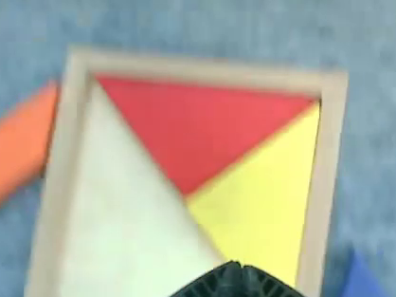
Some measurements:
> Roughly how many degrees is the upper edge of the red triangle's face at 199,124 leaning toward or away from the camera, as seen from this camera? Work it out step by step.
Normal (right, down, forward): (-0.24, -0.17, -0.95)
Result: away by 13°
